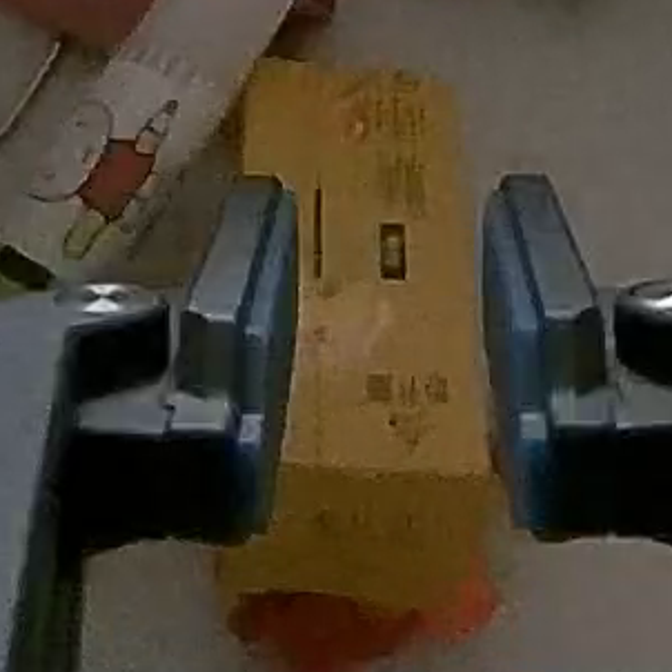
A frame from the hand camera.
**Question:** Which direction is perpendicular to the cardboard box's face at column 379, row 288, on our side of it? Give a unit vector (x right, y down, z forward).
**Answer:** (0.13, -0.61, -0.78)

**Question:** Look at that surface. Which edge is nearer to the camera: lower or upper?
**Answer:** the lower edge

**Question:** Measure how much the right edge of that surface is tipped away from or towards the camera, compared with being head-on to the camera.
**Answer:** away from the camera by 11°

